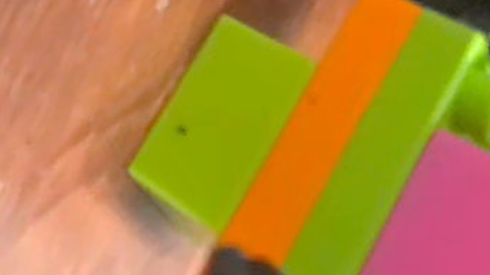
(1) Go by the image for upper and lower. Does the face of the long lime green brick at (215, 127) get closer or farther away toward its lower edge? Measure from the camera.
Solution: closer
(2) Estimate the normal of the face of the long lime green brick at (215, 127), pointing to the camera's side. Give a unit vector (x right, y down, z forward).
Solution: (-0.11, -0.19, -0.98)
